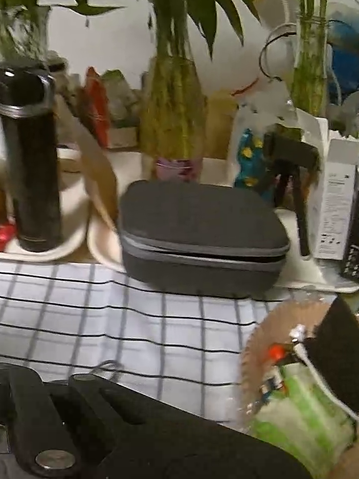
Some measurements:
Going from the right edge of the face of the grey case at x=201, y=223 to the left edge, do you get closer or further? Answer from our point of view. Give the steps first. Normal (right, down, forward): [0.10, -0.82, -0.57]
Result: closer
